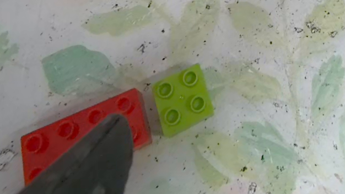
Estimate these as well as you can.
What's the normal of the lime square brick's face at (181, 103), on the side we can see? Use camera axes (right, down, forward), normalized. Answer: (-0.14, -0.07, -0.99)
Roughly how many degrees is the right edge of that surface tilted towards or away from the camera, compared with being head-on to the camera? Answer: towards by 7 deg
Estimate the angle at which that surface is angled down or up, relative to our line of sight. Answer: up by 3 deg
